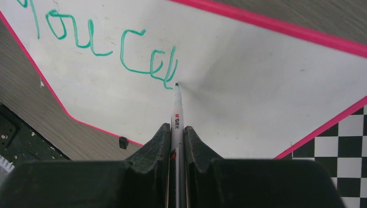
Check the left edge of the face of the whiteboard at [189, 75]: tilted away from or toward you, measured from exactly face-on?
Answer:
away from me
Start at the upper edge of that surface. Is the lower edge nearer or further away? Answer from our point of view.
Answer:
further away
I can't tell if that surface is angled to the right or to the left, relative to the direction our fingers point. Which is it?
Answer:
to the left
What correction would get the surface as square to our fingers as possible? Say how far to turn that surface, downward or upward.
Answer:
turn it upward by 2 degrees
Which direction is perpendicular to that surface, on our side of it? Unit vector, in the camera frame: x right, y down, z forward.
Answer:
[-0.33, 0.74, -0.59]
